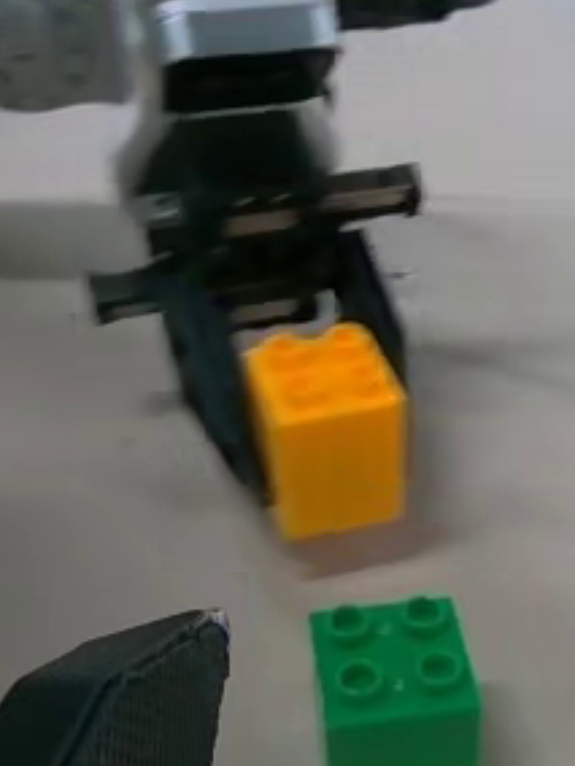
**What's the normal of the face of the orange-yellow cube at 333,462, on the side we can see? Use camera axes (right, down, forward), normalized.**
(0.18, 0.57, -0.80)

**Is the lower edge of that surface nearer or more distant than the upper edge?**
more distant

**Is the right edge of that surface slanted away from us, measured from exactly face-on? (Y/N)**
Y

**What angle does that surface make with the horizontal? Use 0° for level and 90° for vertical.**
87°

